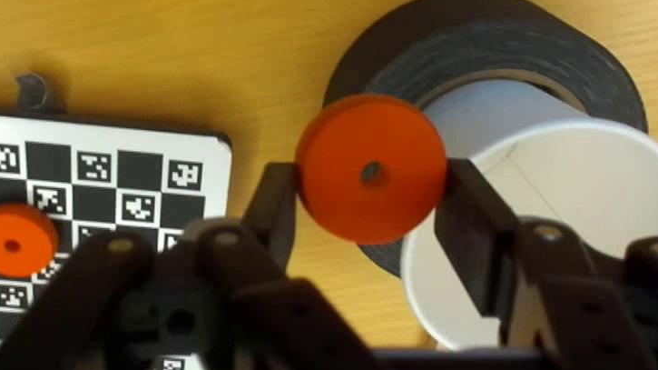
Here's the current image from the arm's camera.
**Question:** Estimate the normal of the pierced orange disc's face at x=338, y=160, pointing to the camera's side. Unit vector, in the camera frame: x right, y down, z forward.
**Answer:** [0.08, 0.27, -0.96]

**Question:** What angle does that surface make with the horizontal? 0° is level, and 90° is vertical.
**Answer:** 12°

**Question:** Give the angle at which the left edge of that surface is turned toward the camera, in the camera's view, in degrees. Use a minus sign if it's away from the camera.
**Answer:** 6

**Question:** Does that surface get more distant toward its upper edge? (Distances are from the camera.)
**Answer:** No

